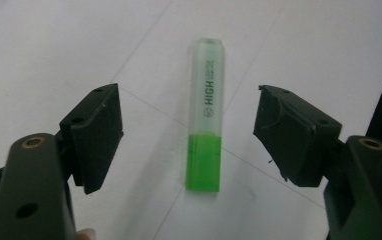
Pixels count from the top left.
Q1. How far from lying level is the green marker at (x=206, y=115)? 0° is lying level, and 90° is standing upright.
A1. 4 deg

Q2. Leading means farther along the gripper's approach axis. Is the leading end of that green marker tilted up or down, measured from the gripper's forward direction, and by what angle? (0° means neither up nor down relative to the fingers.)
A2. 54 deg up

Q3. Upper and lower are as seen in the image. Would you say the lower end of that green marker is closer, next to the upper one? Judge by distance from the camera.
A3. yes

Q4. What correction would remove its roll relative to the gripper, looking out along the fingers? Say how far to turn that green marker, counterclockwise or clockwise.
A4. turn it 7 deg counterclockwise

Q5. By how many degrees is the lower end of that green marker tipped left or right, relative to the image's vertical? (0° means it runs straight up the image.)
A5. 3 deg left

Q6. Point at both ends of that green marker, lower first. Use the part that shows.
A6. (x=202, y=191) and (x=210, y=39)

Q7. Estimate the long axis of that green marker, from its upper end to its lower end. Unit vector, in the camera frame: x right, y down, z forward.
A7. [-0.08, 0.94, -0.32]

